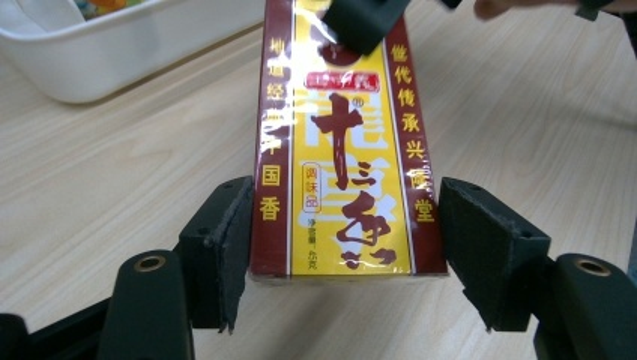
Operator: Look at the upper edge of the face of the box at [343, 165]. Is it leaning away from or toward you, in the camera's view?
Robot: Away.
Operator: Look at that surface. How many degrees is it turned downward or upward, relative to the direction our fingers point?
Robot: Up by 41°.
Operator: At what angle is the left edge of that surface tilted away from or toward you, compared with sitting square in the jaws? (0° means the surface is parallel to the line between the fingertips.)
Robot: Toward by 6°.
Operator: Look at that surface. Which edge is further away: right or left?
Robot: Right.
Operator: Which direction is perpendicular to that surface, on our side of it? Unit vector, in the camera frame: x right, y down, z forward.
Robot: x=0.11, y=-0.40, z=-0.91
